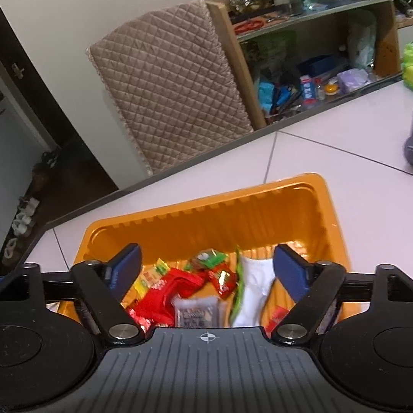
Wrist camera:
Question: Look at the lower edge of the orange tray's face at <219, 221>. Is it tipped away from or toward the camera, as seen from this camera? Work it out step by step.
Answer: Normal (right, down, forward): [-0.16, 0.55, -0.82]
Result: away

